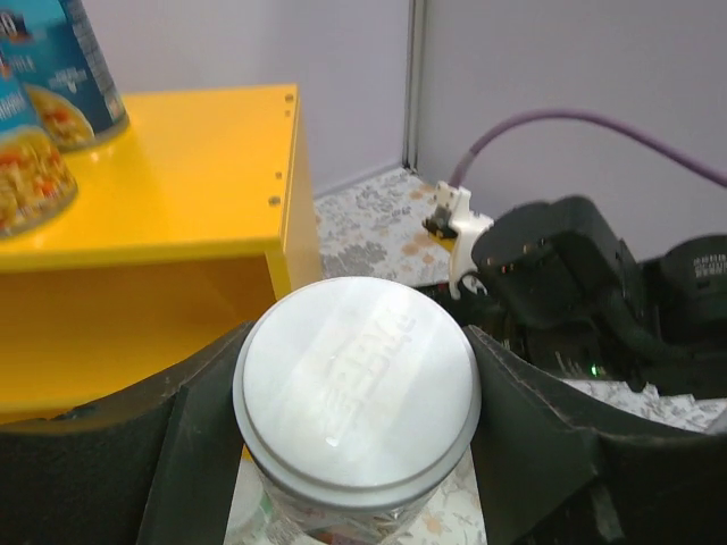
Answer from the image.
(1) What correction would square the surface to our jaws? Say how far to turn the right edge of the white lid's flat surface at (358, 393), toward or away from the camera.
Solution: Turn it 3 degrees toward the camera.
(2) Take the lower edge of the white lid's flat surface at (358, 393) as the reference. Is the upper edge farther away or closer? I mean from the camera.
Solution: Farther away.
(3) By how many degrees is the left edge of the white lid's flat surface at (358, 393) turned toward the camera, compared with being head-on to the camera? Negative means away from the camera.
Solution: 3
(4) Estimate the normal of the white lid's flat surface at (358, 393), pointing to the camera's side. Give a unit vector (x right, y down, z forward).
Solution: [0.05, -0.65, -0.76]
